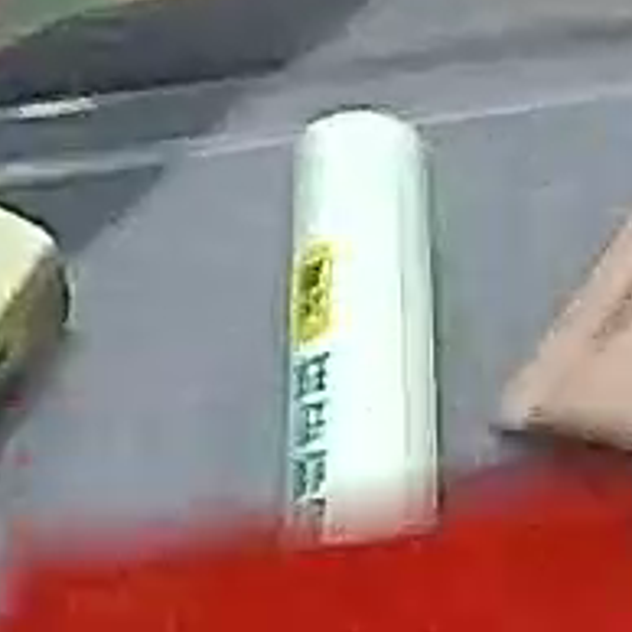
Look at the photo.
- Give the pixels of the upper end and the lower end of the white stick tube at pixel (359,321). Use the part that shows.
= (354,109) and (363,532)
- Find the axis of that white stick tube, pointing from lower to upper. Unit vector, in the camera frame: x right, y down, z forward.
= x=-0.01, y=-0.86, z=0.50
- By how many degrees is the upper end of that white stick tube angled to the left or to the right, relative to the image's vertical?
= to the left by 1 deg
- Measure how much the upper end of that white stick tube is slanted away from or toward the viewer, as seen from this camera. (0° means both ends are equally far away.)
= away from the viewer by 30 deg
